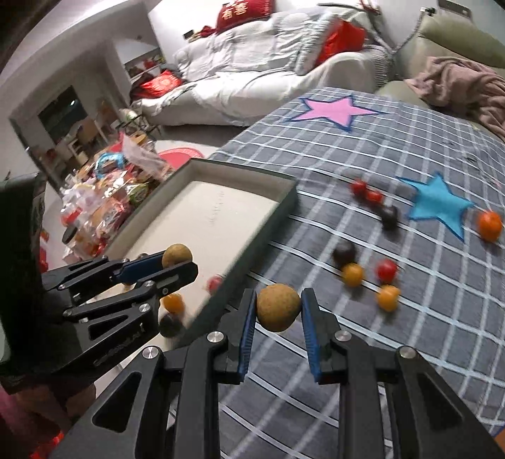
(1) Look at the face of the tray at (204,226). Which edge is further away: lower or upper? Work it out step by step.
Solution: Normal (right, down, forward): [-0.27, -0.60, -0.75]
Result: the upper edge
